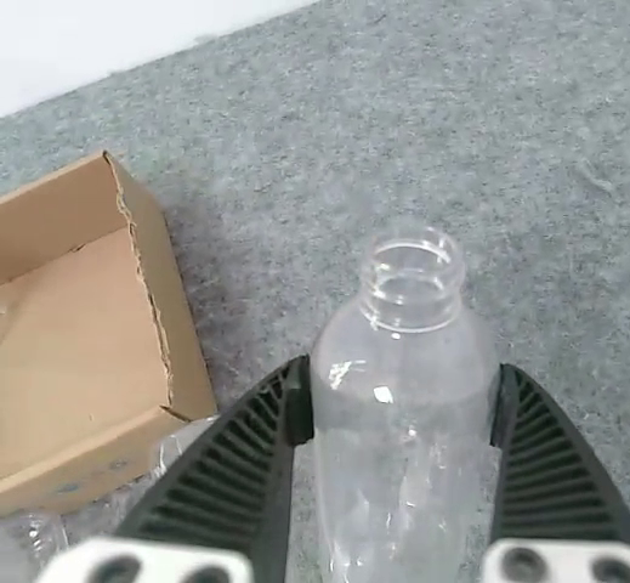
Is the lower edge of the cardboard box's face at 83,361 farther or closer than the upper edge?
closer
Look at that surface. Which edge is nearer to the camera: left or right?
right
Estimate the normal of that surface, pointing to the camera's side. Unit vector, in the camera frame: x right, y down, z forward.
[-0.33, -0.40, -0.86]
